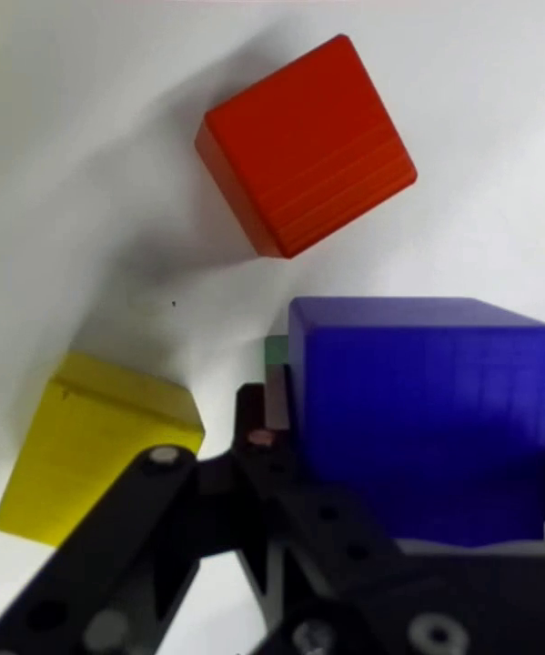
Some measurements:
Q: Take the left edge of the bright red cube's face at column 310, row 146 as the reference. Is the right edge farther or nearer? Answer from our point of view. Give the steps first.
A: Normal (right, down, forward): [0.21, 0.14, -0.97]
Result: Farther.
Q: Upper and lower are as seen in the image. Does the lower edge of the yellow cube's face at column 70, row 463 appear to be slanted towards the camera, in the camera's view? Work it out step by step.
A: Normal (right, down, forward): [0.19, 0.14, -0.97]
Result: No.
